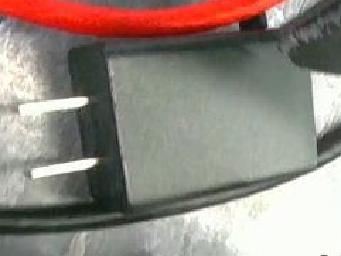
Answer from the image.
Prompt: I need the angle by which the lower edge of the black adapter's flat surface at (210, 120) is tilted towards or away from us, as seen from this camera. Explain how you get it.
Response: Normal (right, down, forward): [0.41, 0.01, -0.91]
Result: 0°.

